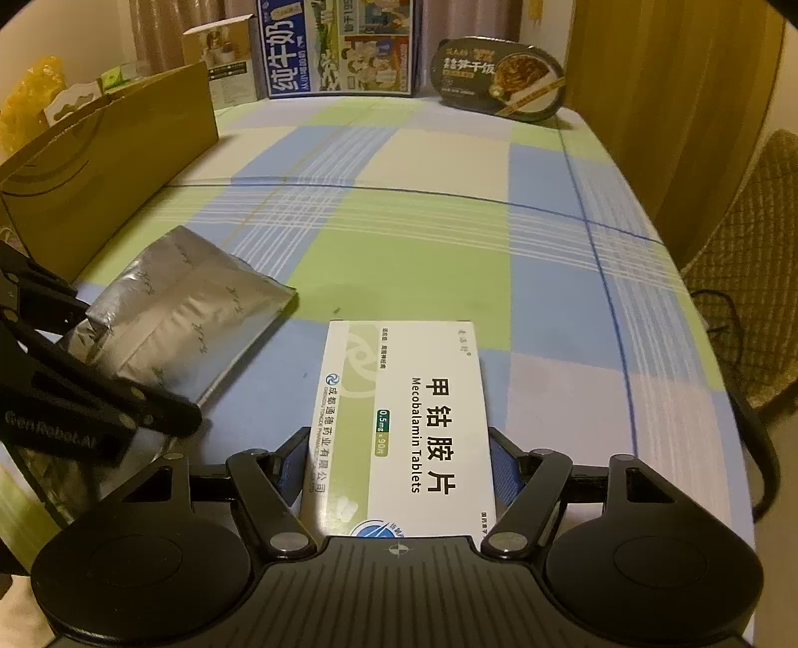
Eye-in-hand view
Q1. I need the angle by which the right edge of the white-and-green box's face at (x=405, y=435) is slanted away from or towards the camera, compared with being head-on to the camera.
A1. towards by 1 degree

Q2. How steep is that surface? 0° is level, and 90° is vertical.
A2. 2 degrees

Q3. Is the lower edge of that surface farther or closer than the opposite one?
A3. closer

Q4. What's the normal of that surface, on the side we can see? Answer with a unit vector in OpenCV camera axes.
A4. [-0.02, -0.67, -0.74]

